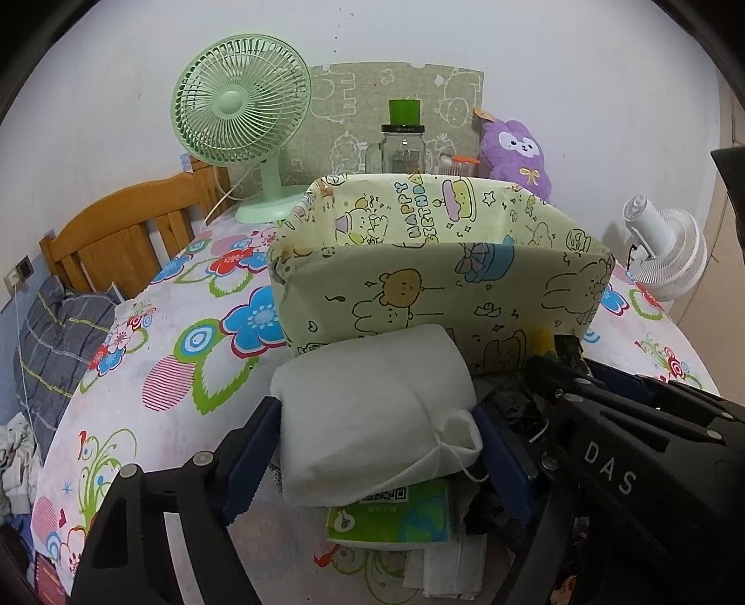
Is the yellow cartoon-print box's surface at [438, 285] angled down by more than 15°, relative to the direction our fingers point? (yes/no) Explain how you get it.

Normal (right, down, forward): (0.04, 0.63, -0.77)
Fingers: (0.00, -0.19, 0.98)
Result: Yes

